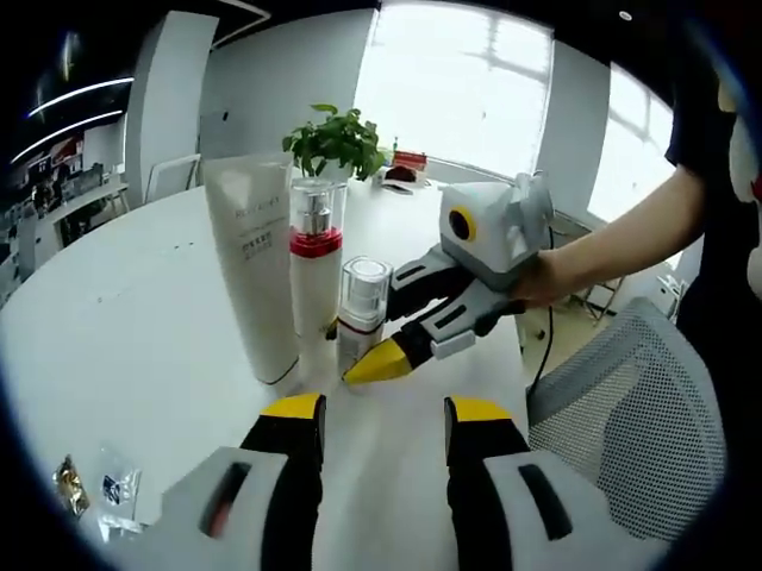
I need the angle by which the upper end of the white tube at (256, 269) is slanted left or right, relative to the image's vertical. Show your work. Ends: upper (247, 155); lower (282, 381)
Result: Left by 9°.
